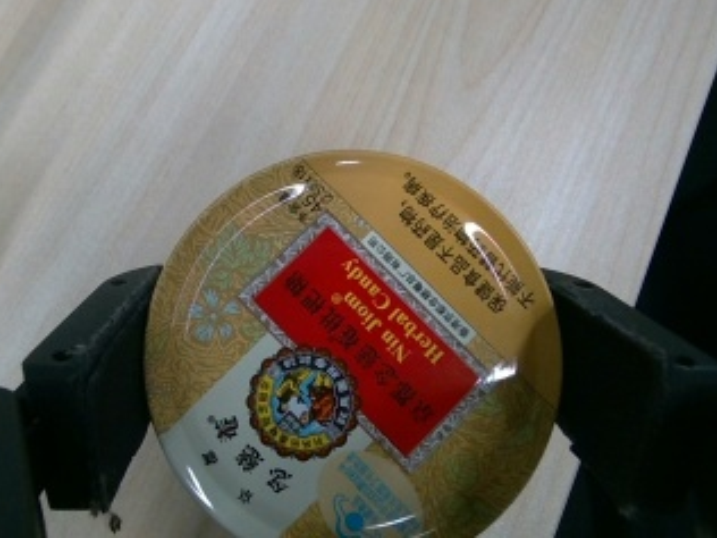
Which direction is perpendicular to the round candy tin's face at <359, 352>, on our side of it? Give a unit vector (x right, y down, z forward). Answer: (0.11, -0.04, -0.99)
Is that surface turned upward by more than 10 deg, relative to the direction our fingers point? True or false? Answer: True
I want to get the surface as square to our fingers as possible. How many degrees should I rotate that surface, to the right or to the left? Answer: 0 deg
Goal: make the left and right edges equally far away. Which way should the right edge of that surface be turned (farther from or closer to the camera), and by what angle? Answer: Turn it closer to the camera by 7 deg
